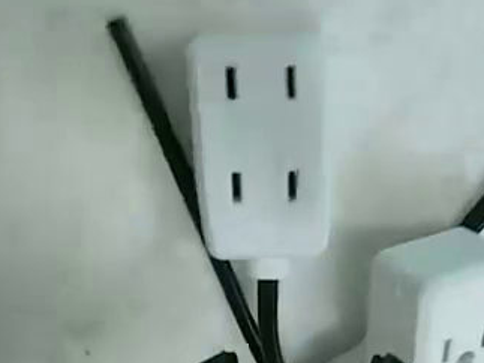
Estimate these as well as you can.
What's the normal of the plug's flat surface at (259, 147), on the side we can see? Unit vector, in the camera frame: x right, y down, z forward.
(-0.03, 0.31, -0.95)
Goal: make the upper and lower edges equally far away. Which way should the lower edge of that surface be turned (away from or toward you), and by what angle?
turn it 15 degrees toward me
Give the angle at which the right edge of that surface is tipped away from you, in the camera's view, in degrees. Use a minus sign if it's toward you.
0
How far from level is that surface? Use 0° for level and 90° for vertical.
3 degrees
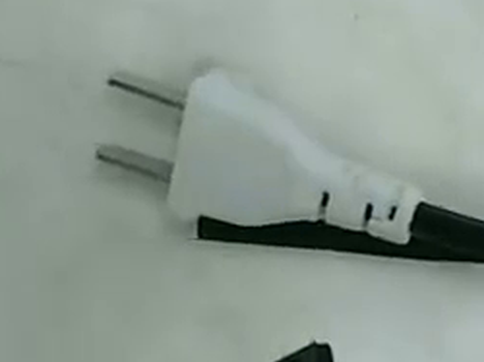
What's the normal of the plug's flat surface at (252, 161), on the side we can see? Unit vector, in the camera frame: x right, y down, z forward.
(-0.23, 0.27, -0.93)
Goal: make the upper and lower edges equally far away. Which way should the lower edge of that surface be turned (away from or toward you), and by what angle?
turn it 15 degrees toward me
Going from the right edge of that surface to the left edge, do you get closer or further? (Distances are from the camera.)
further
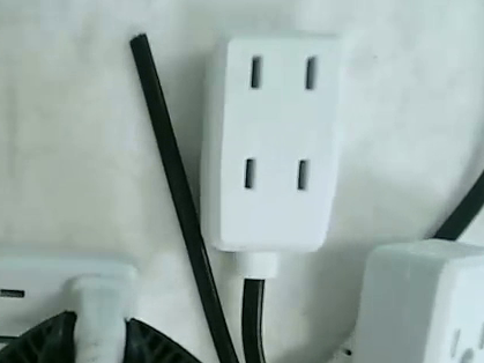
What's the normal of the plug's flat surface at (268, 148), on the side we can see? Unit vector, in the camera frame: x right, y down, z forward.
(0.22, 0.06, -0.97)
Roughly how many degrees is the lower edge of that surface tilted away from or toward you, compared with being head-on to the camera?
0 degrees
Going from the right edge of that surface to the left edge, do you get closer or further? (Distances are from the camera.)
closer
